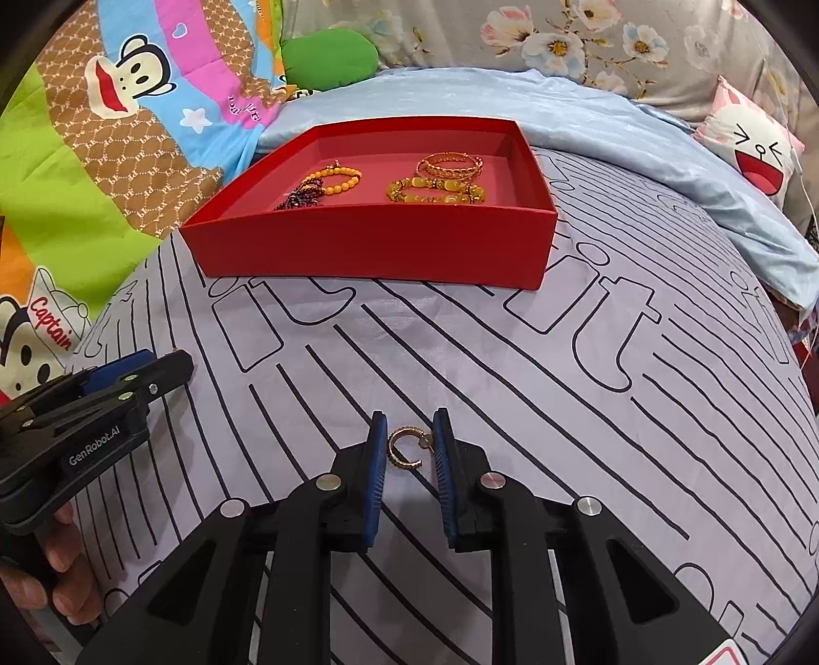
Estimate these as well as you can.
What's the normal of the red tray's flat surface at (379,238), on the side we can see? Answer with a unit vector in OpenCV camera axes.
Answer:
x=-0.18, y=0.79, z=-0.58
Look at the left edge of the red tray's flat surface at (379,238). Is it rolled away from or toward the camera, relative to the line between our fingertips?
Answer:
away
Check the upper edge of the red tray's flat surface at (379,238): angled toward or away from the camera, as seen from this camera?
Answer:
toward
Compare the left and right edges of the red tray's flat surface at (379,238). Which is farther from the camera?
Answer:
left
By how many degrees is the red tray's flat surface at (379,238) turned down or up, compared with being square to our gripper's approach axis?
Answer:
41 deg down
